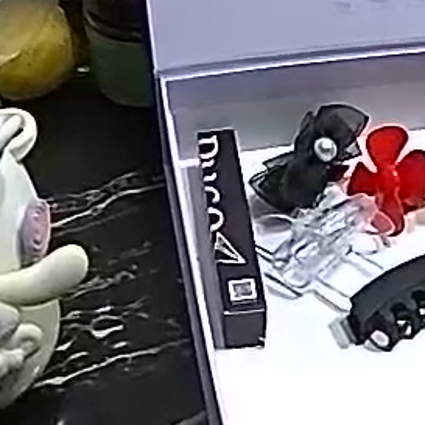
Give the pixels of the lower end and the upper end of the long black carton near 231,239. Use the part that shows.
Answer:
245,348 and 217,129
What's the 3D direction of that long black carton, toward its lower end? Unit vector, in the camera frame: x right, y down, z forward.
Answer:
[0.08, 0.72, -0.69]
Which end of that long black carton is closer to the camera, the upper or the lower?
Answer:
the lower end
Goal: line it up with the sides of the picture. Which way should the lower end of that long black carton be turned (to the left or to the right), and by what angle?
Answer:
turn it 7° to the left
